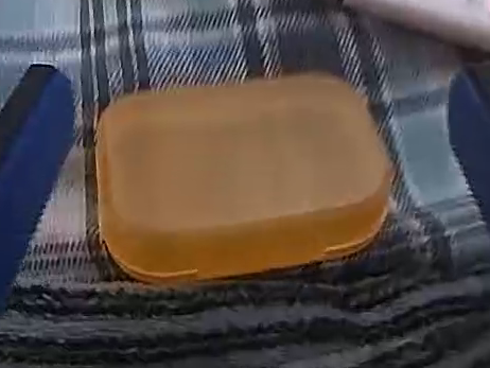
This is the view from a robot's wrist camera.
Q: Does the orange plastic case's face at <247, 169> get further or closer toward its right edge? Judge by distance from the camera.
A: further
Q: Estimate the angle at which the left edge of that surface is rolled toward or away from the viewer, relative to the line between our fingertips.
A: toward by 8 degrees
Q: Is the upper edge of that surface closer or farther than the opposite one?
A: farther
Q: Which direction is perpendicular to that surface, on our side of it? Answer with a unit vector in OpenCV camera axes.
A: (0.13, -0.45, -0.88)
